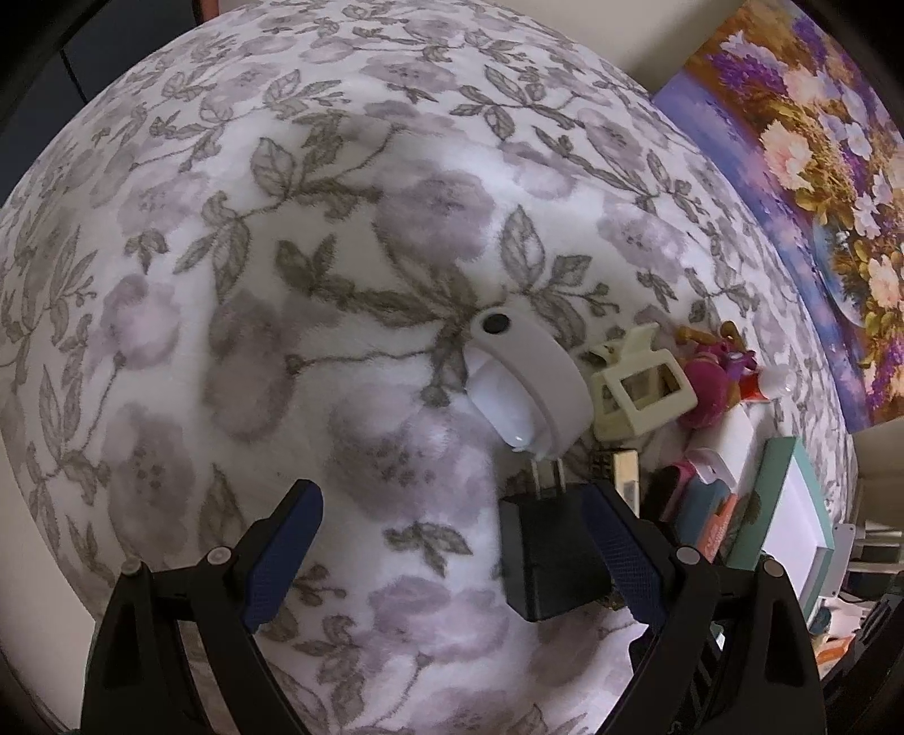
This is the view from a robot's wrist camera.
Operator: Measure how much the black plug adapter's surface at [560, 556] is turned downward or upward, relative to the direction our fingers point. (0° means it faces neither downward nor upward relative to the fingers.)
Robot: 31° upward
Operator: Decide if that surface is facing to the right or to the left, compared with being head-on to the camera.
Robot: to the right
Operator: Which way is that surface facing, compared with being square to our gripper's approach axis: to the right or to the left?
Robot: to the right
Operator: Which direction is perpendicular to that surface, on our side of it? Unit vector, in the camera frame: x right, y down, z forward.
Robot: (0.21, -0.32, -0.93)
